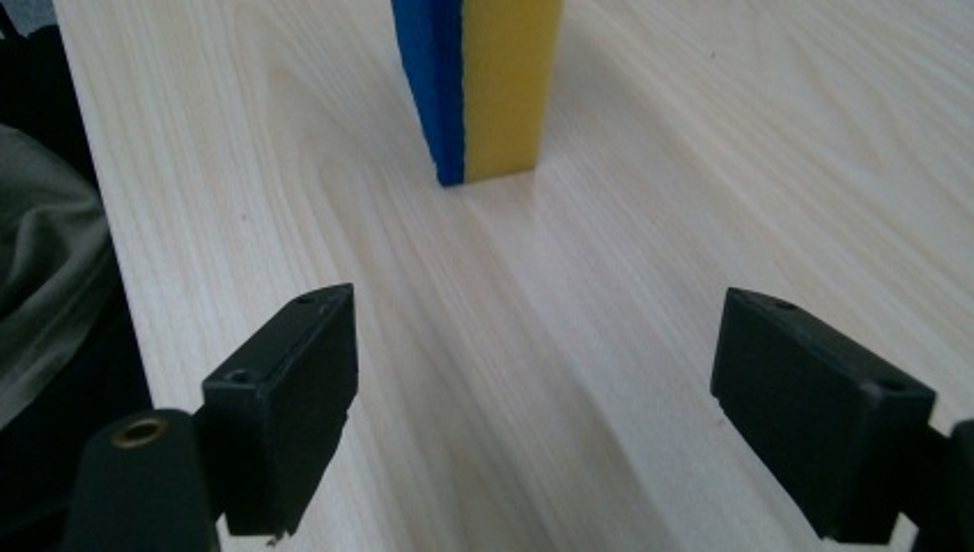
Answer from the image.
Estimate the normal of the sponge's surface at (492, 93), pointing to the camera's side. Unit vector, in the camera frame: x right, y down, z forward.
[0.26, 0.86, -0.43]

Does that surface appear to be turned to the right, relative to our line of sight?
Yep

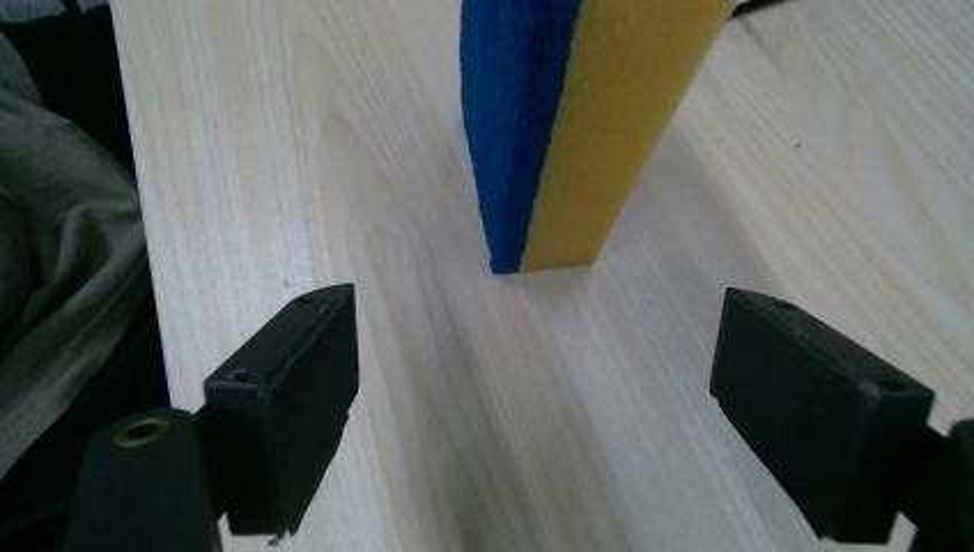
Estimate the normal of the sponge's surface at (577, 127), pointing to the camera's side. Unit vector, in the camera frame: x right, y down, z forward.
[0.12, 0.90, -0.42]

